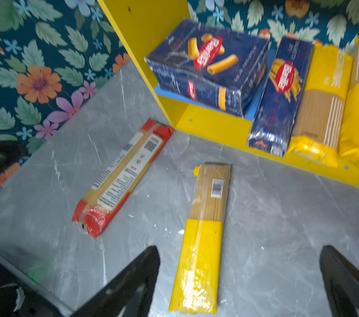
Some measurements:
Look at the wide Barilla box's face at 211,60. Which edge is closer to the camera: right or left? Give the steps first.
Normal (right, down, forward): [-0.33, -0.42, -0.84]
Result: Right.
